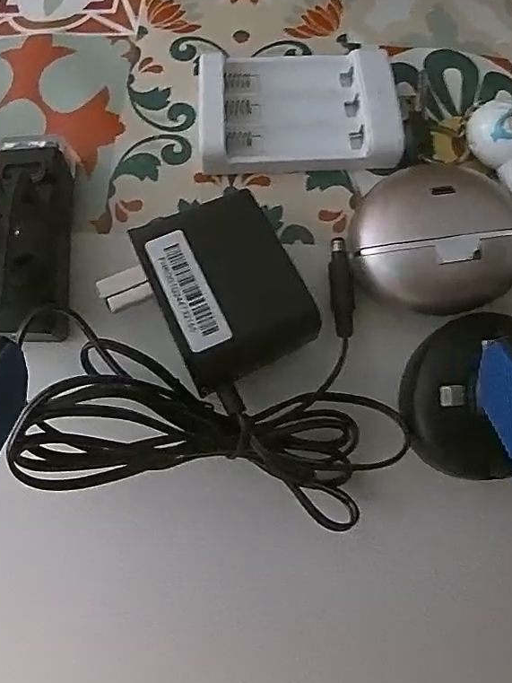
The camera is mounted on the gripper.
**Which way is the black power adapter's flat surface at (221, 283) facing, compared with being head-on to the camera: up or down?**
Up.

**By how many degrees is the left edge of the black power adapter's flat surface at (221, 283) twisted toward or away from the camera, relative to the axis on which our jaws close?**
3 deg toward.

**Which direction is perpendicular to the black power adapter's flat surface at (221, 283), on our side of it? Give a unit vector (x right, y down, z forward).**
x=0.08, y=-0.31, z=-0.95

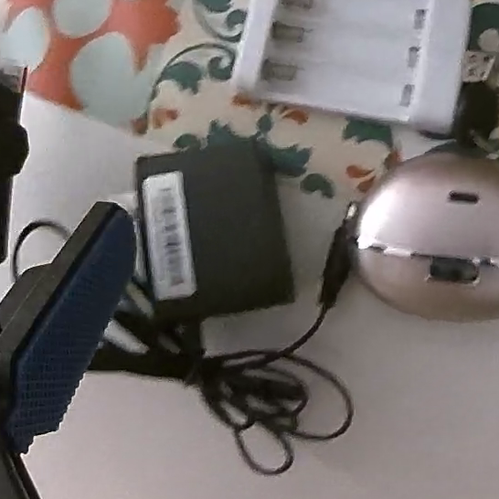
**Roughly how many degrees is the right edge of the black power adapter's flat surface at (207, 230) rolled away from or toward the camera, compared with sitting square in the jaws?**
1 deg toward.

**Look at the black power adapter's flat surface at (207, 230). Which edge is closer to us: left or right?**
Right.

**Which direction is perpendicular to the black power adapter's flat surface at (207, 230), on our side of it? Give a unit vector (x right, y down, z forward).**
x=-0.16, y=-0.10, z=-0.98

